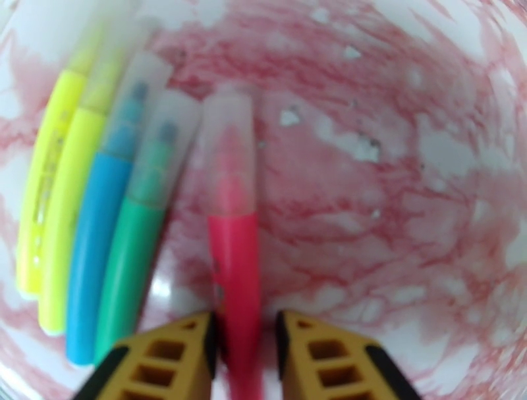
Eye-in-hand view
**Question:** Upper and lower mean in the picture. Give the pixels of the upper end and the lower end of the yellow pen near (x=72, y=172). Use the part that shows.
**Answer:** (x=136, y=19) and (x=52, y=335)

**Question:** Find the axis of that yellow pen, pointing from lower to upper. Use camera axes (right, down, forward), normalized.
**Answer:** [0.32, -0.95, -0.01]

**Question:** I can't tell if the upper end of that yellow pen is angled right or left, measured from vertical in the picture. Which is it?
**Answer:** right

